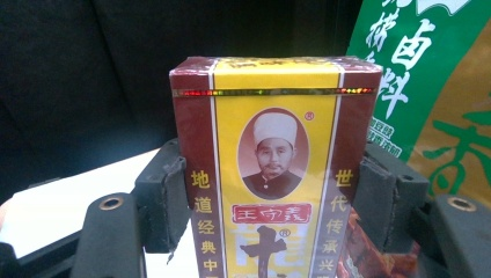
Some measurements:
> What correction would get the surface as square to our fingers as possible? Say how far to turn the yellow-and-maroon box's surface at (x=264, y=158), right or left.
Turn it right by 1 degree.
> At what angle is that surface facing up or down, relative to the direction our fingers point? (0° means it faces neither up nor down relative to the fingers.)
Down by 5 degrees.
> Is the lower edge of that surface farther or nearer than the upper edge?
Farther.
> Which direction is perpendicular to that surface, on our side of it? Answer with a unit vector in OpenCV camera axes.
[-0.01, 0.39, -0.92]
